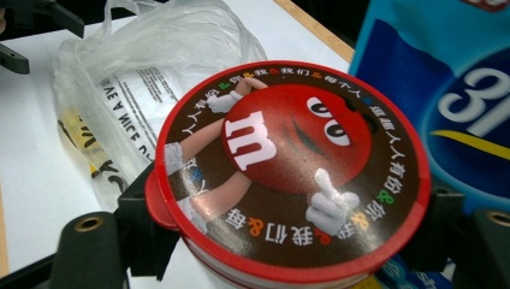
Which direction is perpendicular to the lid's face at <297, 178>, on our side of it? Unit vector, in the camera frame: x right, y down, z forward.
(0.02, -0.56, -0.83)
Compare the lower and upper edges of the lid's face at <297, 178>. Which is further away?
The upper edge.
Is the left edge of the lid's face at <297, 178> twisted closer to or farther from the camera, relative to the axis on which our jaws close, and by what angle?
1 degree closer to the camera.
